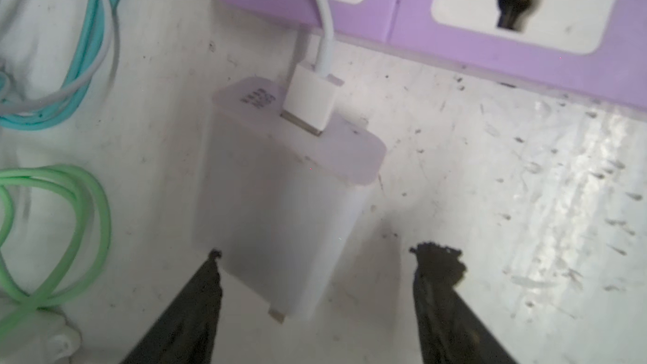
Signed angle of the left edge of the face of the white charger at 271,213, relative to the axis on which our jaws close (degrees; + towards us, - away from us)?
-22
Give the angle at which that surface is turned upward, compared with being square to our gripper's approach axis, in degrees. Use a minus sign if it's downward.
12
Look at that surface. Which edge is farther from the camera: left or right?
left
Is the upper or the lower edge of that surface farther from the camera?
lower
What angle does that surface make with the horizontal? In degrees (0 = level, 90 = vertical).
11°
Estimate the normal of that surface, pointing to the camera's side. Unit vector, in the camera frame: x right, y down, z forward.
[-0.34, 0.45, -0.82]
